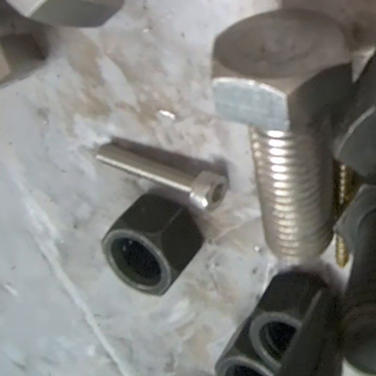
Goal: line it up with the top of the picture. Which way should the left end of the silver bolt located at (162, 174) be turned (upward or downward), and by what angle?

Turn it downward by 21°.

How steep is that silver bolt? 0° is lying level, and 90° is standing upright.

3°.

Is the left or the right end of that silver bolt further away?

The left end.

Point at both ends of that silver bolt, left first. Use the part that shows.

(96, 148) and (223, 197)

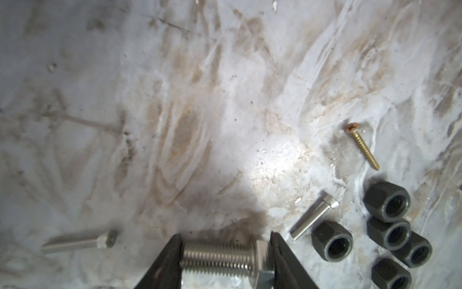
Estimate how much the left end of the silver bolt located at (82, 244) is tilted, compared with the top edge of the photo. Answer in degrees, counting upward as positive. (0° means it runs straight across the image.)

-8

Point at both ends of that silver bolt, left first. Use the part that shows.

(40, 249) and (116, 239)

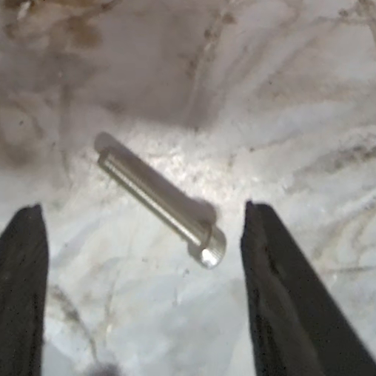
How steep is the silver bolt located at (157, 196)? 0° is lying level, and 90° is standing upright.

2°.

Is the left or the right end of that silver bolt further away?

The right end.

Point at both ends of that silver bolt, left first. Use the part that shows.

(96, 141) and (223, 256)

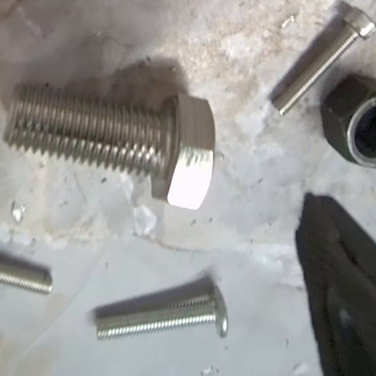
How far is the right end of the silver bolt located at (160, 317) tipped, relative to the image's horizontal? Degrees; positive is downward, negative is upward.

-11

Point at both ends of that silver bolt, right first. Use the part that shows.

(225, 305) and (95, 330)

